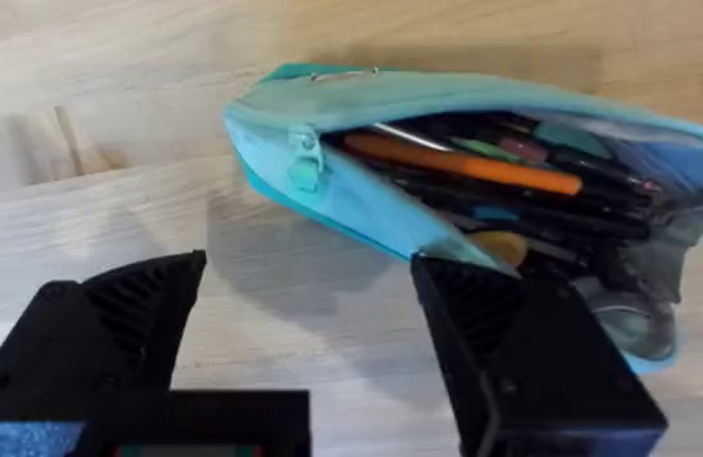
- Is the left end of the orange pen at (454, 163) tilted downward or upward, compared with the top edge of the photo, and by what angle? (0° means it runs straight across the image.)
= Up by 11°.
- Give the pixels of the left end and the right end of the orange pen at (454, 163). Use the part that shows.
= (343, 141) and (581, 188)
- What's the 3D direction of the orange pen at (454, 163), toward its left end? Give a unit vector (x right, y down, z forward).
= x=-0.98, y=-0.21, z=0.00
